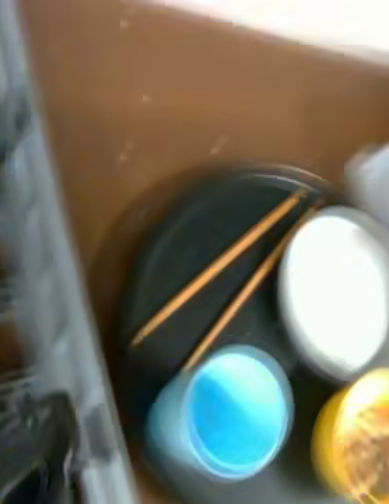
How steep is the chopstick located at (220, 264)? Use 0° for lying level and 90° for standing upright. 0°
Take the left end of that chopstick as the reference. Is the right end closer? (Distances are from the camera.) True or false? false
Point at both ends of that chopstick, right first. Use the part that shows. (304, 190) and (129, 343)
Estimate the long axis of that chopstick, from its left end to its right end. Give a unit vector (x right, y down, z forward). (0.64, -0.53, 0.55)
